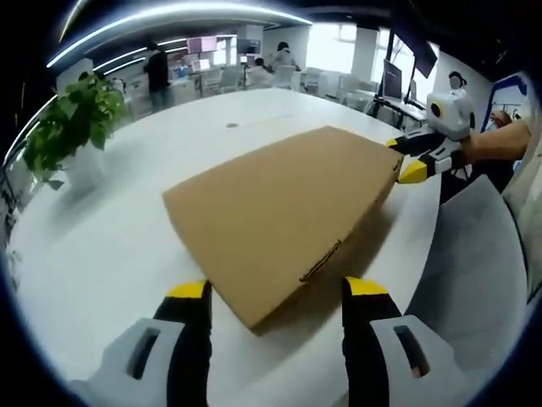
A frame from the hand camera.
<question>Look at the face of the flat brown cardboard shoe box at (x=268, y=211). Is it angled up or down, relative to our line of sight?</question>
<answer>Up</answer>
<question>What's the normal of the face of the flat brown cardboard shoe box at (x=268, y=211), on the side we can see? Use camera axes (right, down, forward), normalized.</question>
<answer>[-0.04, -0.73, -0.69]</answer>
